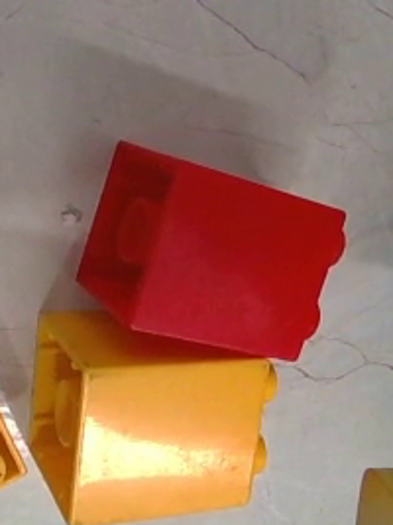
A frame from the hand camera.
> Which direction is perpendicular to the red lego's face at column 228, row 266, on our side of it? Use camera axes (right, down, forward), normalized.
x=0.42, y=0.24, z=-0.87
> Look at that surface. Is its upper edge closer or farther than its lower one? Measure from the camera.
Closer.
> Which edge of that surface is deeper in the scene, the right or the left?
The right edge.
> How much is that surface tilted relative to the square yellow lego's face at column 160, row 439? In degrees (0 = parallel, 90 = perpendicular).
2°.
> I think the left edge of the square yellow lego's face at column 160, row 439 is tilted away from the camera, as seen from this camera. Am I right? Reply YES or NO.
NO
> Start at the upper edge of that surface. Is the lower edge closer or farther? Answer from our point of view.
Farther.
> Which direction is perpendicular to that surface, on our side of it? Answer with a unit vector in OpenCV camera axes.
x=0.44, y=0.26, z=-0.86
